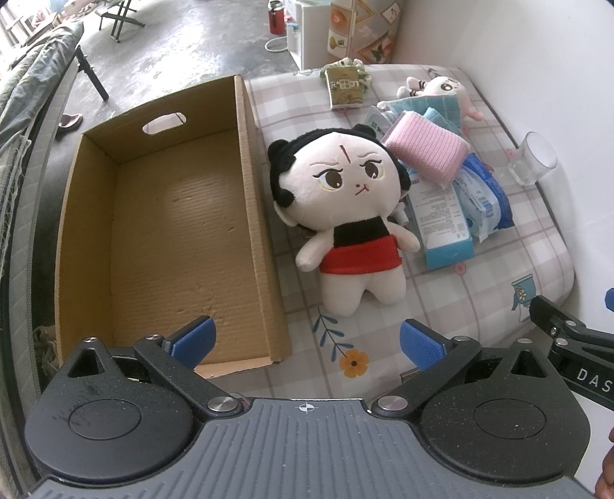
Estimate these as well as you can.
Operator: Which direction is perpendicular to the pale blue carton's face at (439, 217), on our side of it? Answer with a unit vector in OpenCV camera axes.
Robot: (-0.32, -0.13, -0.94)
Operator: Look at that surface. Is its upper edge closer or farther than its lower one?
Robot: Farther
